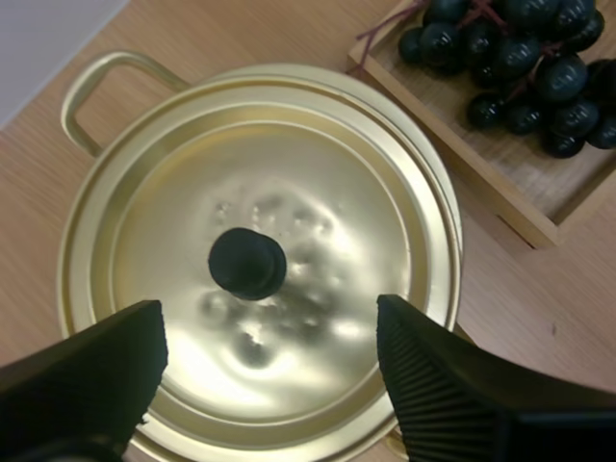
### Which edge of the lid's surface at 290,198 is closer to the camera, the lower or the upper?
the lower edge

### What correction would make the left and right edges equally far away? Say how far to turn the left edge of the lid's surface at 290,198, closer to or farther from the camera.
turn it closer to the camera by 6 degrees

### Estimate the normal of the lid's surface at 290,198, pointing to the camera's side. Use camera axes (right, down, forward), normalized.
[-0.06, -0.13, -0.99]

